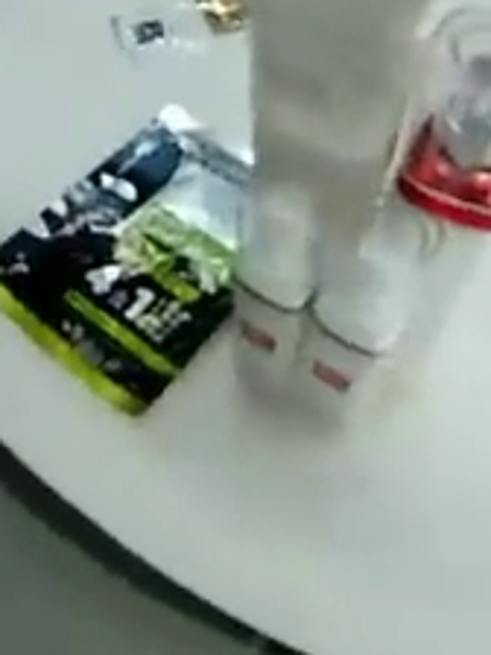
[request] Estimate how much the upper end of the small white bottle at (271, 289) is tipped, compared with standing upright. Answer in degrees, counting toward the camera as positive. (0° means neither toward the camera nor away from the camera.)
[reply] -6
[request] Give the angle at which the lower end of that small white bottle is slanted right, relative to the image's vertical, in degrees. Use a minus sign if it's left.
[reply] -7
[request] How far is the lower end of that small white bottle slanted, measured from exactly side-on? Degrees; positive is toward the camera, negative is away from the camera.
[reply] -55
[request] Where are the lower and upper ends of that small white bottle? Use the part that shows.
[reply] (259, 390) and (282, 188)
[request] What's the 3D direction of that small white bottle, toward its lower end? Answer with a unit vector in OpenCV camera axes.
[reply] [-0.04, 0.54, 0.84]
